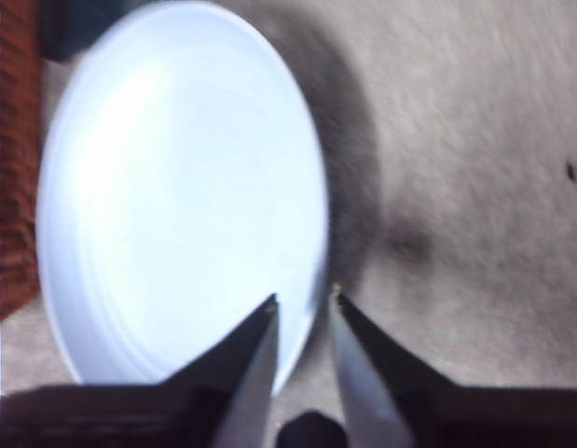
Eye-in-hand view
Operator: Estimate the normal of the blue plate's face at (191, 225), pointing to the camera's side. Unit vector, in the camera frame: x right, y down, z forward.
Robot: x=-0.58, y=-0.03, z=-0.81
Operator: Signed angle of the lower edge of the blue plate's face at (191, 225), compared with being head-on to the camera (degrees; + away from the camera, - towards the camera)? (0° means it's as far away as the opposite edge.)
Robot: -3
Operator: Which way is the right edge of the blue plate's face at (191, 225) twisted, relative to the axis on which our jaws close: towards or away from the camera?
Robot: Towards the camera.
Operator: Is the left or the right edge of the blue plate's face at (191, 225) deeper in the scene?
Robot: The left edge.
